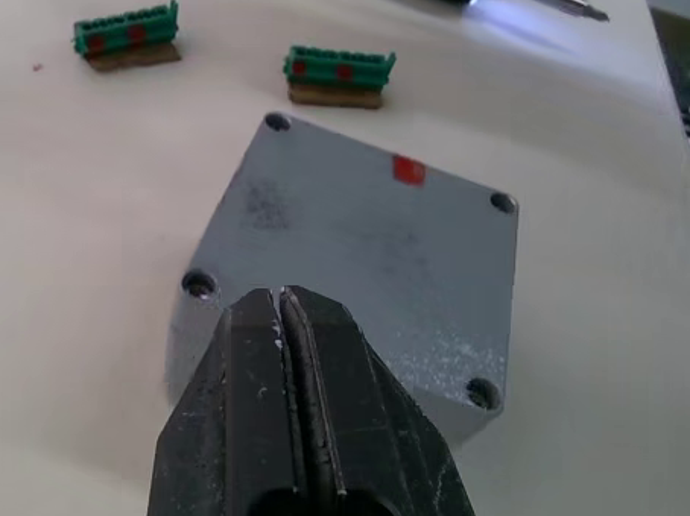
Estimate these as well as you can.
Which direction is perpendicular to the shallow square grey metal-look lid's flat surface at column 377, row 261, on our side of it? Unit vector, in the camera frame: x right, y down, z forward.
(0.33, -0.59, -0.74)
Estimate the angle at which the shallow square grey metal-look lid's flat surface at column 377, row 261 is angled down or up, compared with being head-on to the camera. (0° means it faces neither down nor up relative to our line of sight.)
39° up.
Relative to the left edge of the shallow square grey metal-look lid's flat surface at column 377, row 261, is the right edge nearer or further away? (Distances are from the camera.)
Further away.
